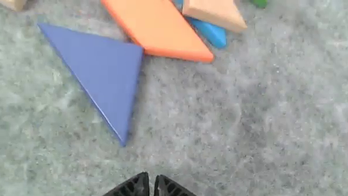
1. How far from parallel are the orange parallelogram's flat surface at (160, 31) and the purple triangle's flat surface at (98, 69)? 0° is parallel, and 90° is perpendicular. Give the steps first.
Normal (right, down, forward): x=0.15, y=-0.18, z=-0.97
Other normal: x=0.20, y=-0.18, z=-0.96
Result: 3°
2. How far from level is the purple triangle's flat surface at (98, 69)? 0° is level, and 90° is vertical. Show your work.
Normal (right, down, forward): x=0.20, y=-0.18, z=-0.96
Up: x=0.25, y=-0.19, z=-0.95
Result: 3°
